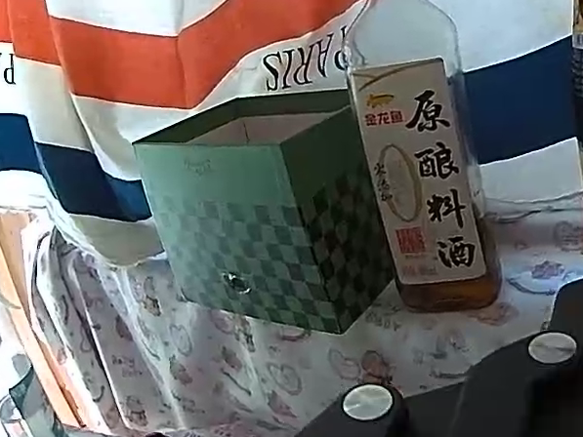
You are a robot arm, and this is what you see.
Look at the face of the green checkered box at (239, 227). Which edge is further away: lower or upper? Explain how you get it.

Normal (right, down, forward): (-0.61, 0.44, -0.66)
Result: Lower.

